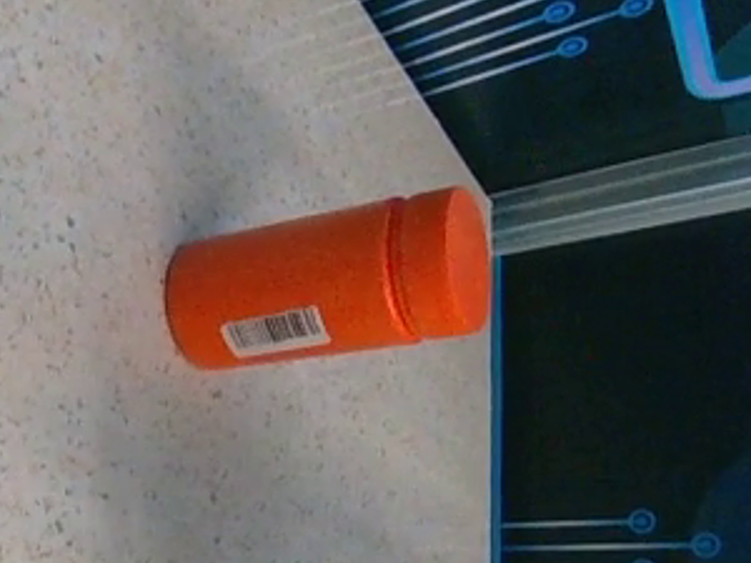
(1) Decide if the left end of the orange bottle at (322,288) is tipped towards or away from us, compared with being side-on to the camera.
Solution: away
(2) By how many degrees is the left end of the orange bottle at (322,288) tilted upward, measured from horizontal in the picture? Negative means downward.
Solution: -10
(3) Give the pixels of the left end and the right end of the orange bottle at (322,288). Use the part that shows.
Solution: (167,315) and (490,258)
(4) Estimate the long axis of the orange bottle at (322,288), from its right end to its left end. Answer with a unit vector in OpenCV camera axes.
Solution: [-0.93, 0.14, 0.34]
